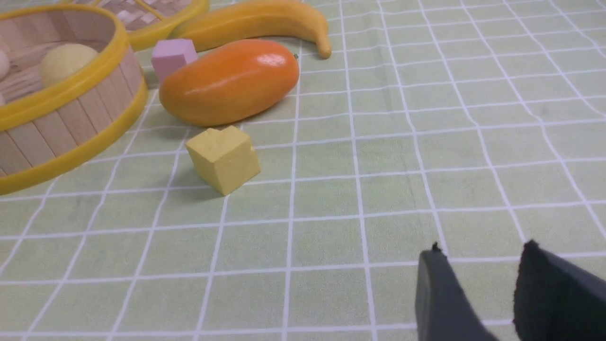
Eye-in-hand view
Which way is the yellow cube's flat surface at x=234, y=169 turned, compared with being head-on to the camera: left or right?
right
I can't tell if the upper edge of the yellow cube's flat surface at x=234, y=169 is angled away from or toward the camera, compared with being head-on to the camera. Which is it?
toward the camera
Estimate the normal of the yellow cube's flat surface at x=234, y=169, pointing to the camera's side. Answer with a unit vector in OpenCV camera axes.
(0.67, 0.40, -0.63)
